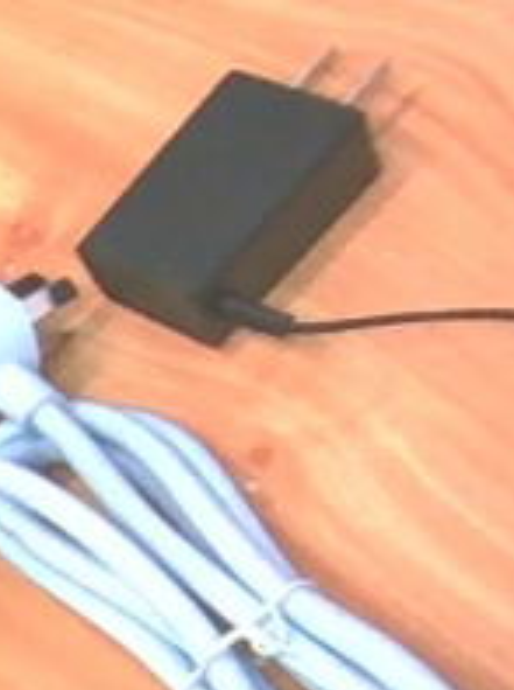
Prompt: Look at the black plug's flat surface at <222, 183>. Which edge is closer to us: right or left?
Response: Right.

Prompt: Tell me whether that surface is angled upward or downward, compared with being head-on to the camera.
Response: Up.

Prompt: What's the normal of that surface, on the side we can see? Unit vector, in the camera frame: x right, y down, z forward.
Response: x=-0.22, y=-0.49, z=-0.84

